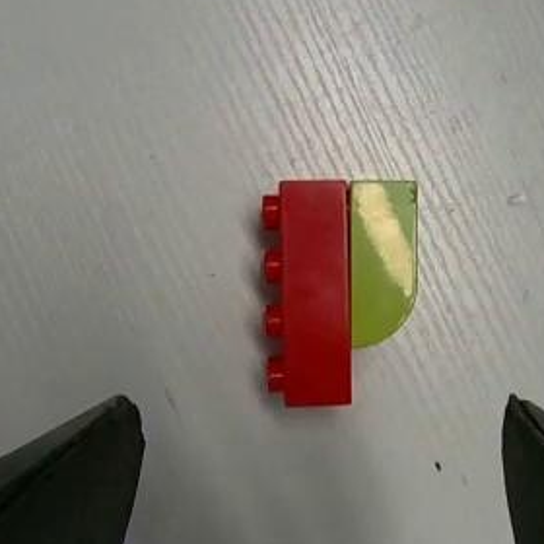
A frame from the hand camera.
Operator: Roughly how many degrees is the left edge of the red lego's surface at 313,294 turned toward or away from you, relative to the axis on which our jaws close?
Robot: 4° toward me
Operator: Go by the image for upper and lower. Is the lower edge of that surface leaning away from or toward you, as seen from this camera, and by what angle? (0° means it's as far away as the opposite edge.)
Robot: 2° away from me
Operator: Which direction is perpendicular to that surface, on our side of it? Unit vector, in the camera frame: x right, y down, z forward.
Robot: x=-0.04, y=0.00, z=-1.00
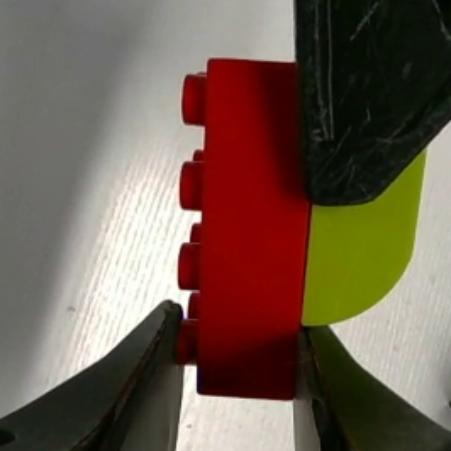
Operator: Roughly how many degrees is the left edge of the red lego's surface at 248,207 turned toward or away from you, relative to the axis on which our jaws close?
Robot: 2° away from me
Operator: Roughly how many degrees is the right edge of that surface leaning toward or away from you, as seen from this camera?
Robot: 3° toward me
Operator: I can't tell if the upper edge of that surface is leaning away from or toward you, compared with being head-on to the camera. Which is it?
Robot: Toward me
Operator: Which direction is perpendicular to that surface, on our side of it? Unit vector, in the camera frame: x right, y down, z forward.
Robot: x=-0.09, y=0.17, z=-0.98
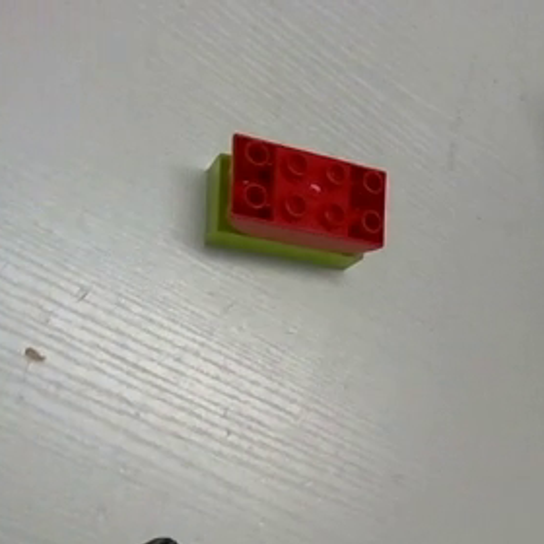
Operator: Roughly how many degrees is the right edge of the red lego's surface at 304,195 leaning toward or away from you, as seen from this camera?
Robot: 22° away from me
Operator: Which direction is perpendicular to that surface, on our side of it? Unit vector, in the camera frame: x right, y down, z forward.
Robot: x=0.32, y=-0.20, z=-0.93
